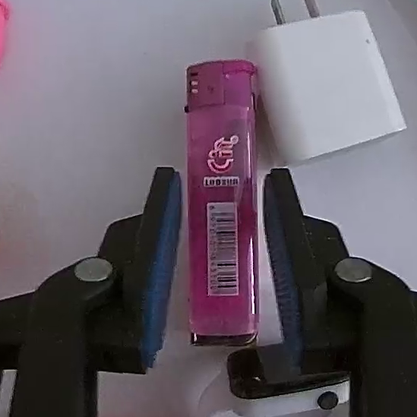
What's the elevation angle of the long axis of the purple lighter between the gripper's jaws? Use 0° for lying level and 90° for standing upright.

2 deg.

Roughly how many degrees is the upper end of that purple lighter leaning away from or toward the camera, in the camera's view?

0 deg.

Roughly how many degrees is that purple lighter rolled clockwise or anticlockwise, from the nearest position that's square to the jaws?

0 deg.

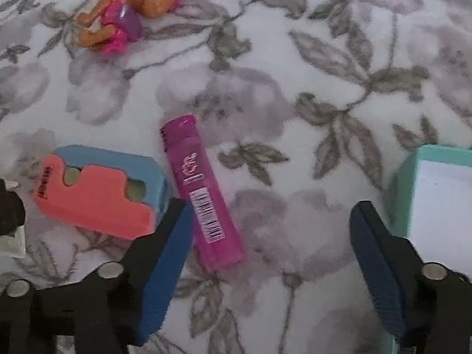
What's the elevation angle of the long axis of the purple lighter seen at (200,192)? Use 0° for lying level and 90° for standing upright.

0 deg.

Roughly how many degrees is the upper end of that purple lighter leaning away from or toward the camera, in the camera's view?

20 deg away from the camera.

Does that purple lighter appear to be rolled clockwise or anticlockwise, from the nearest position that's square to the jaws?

Anticlockwise.

